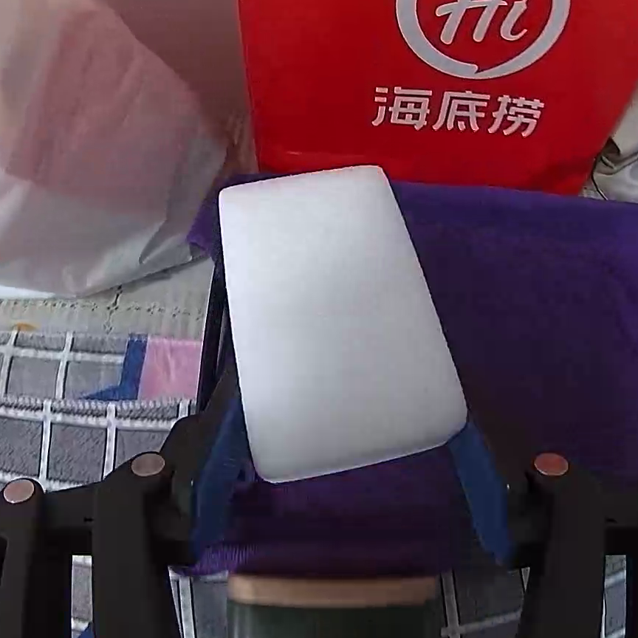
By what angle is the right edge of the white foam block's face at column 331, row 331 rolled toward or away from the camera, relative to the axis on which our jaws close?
Away from the camera by 1 degree

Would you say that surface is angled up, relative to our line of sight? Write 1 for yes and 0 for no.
1

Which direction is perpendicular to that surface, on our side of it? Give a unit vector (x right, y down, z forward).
(-0.02, -0.39, -0.92)

